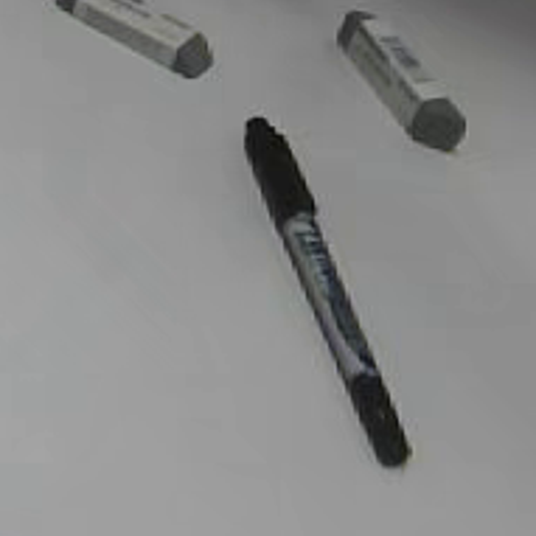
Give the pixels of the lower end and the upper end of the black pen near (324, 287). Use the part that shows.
(399, 465) and (253, 118)
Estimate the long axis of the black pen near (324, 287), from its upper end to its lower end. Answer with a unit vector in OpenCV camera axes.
(0.27, 0.77, -0.58)
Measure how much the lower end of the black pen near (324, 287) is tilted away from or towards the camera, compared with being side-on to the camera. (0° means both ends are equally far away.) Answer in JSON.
{"direction": "towards", "degrees": 35}
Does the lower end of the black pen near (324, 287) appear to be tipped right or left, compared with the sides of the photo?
right
